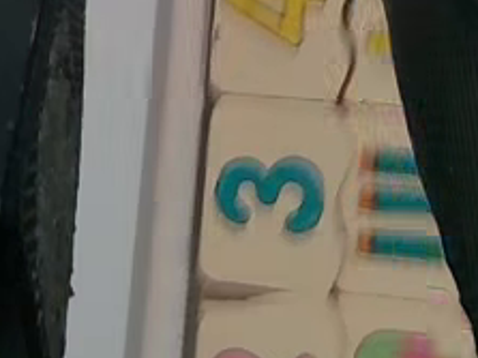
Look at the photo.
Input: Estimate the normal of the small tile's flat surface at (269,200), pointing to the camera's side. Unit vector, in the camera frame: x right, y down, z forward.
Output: (0.04, 0.18, -0.98)
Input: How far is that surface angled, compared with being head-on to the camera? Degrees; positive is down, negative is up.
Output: 12
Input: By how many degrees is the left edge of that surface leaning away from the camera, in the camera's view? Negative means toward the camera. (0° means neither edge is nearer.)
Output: -4
